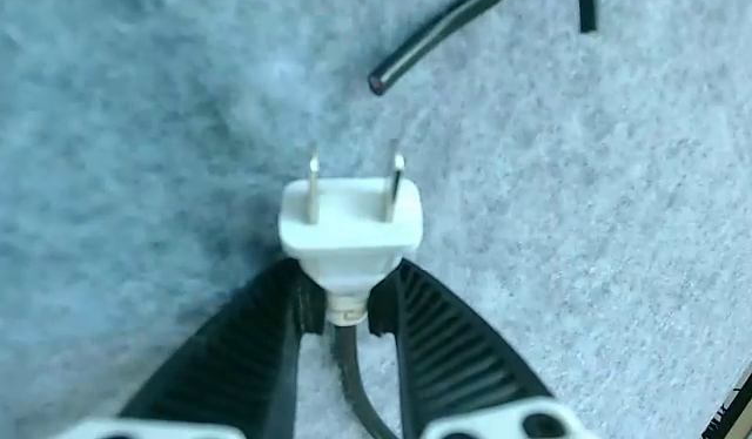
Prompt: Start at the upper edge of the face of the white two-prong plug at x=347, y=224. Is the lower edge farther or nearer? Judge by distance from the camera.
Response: Nearer

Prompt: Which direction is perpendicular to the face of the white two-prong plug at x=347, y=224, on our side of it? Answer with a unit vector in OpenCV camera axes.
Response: [0.02, -0.35, -0.94]

